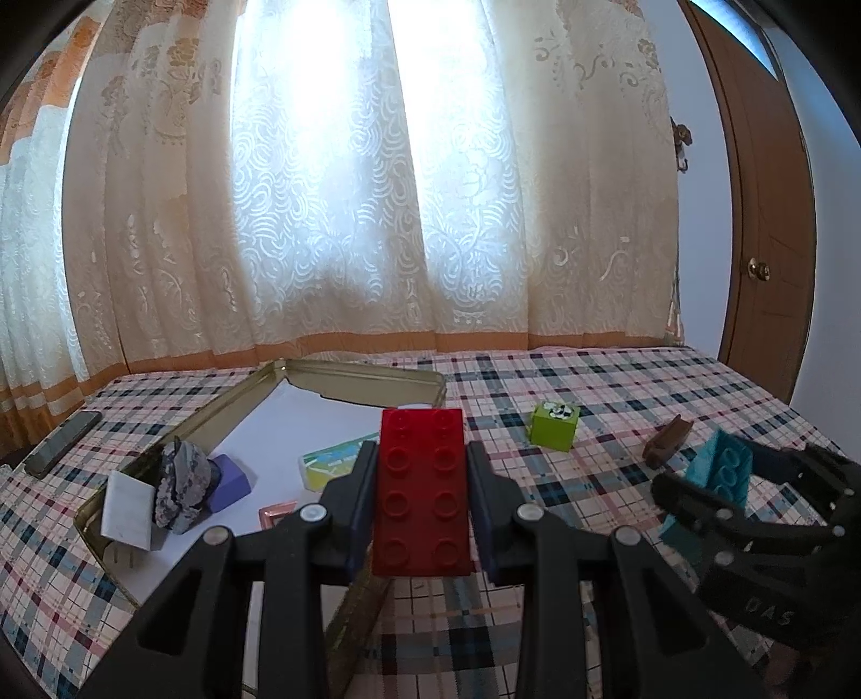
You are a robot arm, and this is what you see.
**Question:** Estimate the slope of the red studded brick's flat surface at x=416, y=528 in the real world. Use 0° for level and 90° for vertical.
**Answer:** 30 degrees

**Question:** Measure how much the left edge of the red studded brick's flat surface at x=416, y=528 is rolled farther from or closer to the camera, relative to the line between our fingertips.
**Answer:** 0 degrees

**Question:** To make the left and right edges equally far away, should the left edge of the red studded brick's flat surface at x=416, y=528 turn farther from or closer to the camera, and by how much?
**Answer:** 0 degrees

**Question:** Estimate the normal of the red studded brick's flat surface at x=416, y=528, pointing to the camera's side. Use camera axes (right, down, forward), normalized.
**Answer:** (0.04, -0.63, -0.78)

